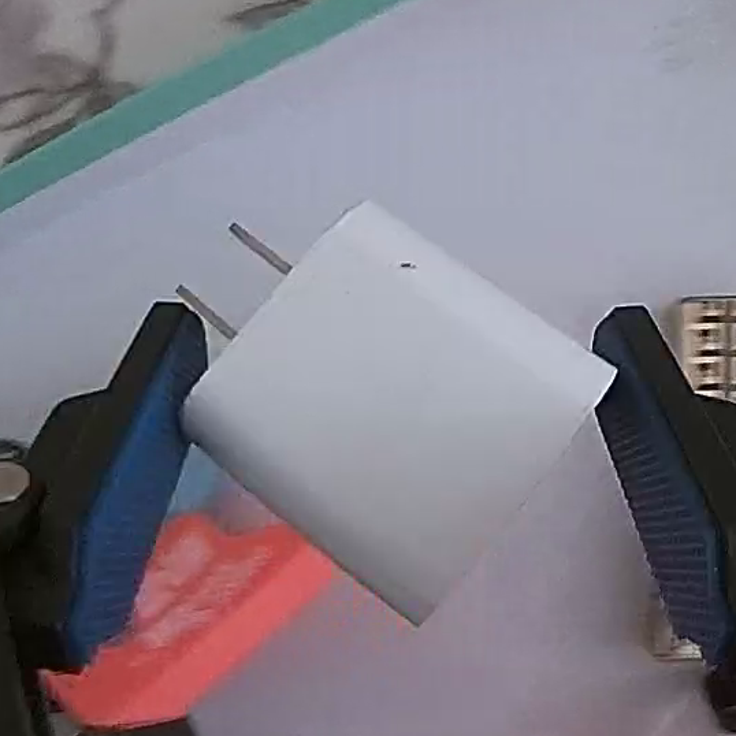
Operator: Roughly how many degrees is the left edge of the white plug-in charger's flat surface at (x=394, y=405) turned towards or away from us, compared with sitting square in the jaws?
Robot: 6 deg away
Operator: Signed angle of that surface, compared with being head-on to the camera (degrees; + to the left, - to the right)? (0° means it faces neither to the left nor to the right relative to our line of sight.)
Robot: 6
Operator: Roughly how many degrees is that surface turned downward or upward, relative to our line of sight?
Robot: 7 deg up
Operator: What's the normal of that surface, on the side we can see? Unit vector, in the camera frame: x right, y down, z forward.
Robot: x=-0.13, y=-0.17, z=-0.98
